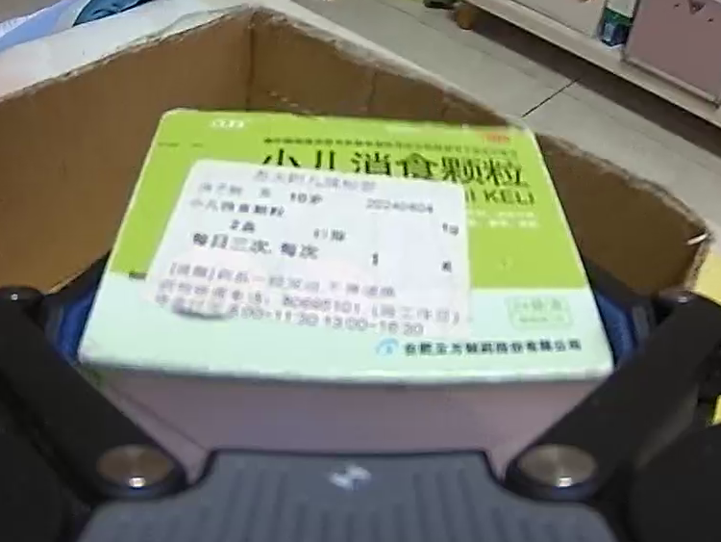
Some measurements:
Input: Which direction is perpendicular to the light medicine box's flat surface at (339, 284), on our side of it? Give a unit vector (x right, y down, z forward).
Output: (0.00, -0.70, -0.71)
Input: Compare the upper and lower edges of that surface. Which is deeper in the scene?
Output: upper
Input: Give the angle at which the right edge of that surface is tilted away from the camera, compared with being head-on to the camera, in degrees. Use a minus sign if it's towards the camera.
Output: -2
